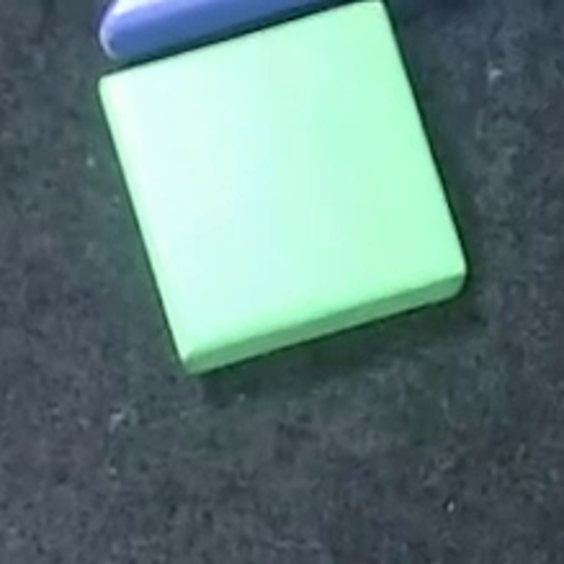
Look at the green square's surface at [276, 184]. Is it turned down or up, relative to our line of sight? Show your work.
Normal (right, down, forward): (-0.09, -0.31, -0.95)
Result: up

